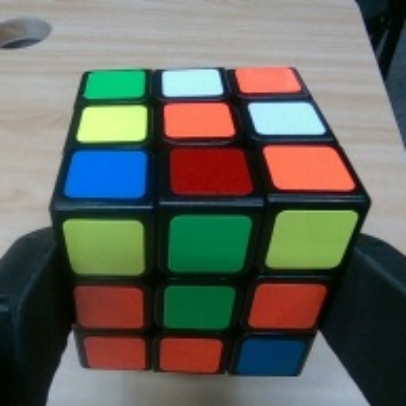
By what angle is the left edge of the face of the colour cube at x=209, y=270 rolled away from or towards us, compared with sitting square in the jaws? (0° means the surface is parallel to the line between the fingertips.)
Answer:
Away by 1°.
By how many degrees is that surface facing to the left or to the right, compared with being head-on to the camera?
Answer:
Right by 7°.
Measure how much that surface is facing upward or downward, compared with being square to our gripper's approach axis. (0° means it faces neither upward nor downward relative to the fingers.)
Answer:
Down by 20°.
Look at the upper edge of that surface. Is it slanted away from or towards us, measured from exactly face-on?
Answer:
Towards.
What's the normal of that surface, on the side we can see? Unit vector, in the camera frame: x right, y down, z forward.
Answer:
x=0.08, y=0.55, z=-0.83
